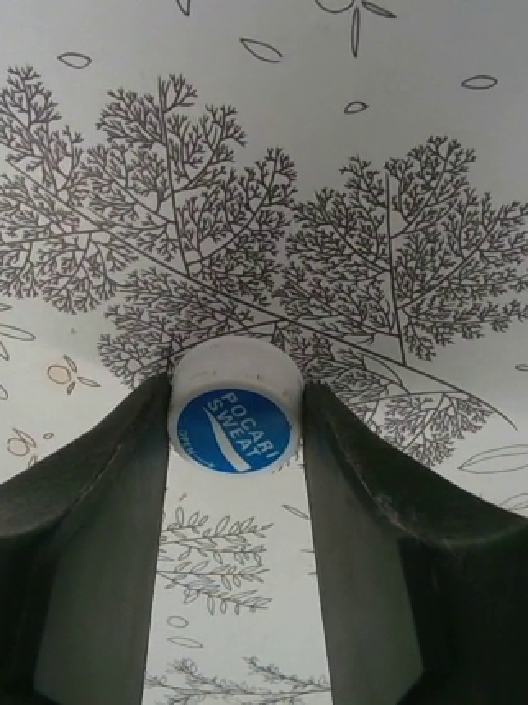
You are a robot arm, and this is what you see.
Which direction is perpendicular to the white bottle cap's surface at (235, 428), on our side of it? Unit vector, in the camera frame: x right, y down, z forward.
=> x=0.01, y=0.54, z=-0.84
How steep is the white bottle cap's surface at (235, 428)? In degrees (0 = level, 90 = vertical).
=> 4°
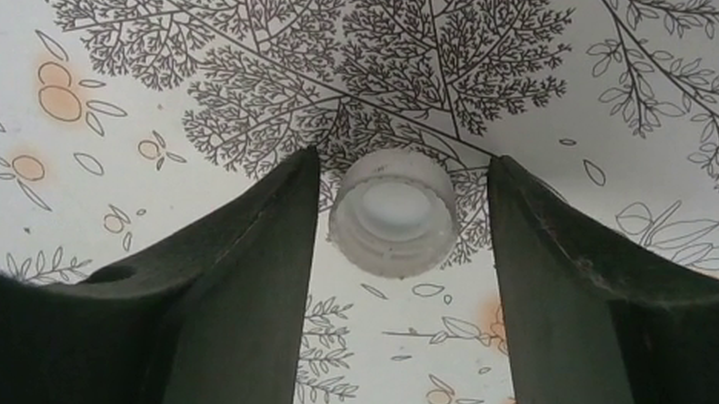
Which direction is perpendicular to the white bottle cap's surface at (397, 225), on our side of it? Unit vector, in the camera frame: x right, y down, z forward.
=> x=-0.03, y=0.57, z=-0.82
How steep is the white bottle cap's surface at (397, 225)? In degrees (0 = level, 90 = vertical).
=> 7°
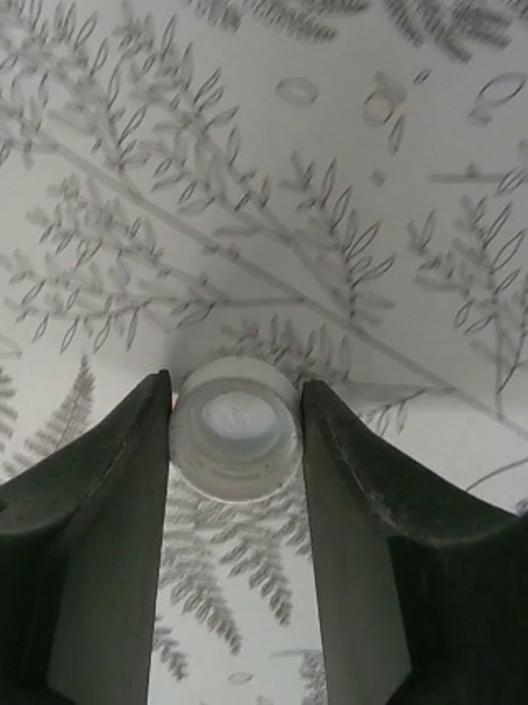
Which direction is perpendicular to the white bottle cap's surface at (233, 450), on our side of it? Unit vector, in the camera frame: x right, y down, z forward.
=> x=0.09, y=0.12, z=-0.99
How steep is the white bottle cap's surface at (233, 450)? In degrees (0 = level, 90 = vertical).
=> 19°
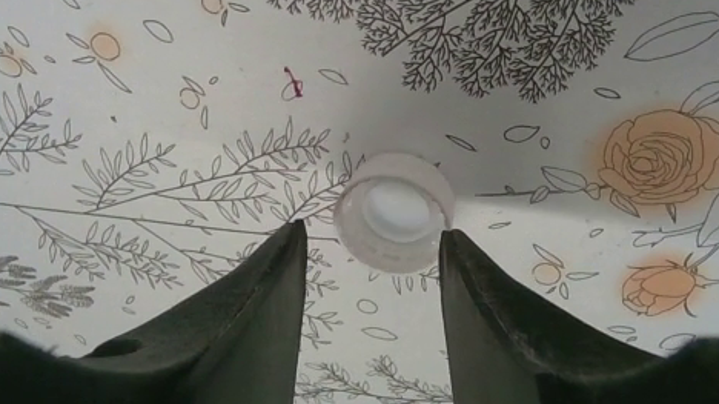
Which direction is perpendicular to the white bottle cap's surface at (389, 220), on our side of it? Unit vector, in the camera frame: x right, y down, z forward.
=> x=-0.25, y=0.52, z=-0.81
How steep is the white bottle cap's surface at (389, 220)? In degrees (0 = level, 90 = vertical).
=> 1°
